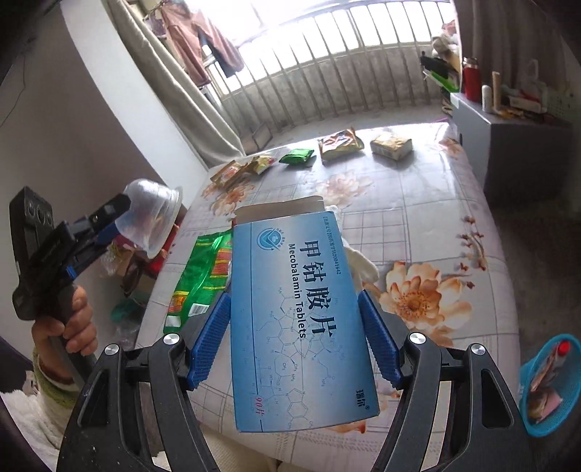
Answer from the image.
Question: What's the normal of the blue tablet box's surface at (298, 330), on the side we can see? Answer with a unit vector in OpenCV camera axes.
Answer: (-0.08, -0.62, -0.78)

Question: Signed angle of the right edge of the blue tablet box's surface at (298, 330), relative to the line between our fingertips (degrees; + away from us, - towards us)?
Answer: -4

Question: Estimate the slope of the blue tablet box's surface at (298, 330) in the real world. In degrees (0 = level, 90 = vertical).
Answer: 19 degrees

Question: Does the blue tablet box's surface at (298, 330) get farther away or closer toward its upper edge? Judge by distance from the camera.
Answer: Farther away

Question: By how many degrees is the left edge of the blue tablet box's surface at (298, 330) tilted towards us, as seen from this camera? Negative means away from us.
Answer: -3

